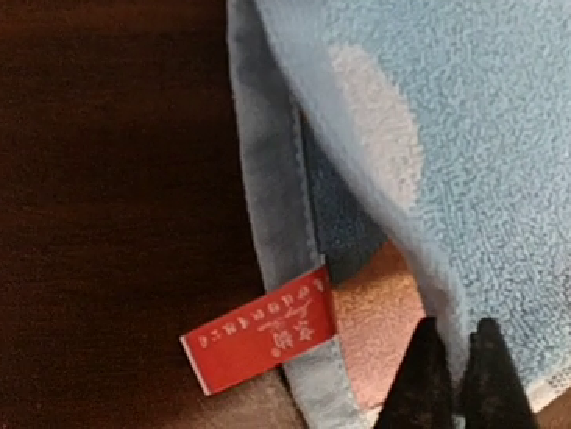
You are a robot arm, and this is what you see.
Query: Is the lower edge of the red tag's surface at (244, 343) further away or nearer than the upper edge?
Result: Further away.
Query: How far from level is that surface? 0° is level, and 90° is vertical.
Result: 10°.
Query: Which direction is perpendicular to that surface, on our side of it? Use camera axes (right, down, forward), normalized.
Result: x=0.10, y=0.27, z=-0.96
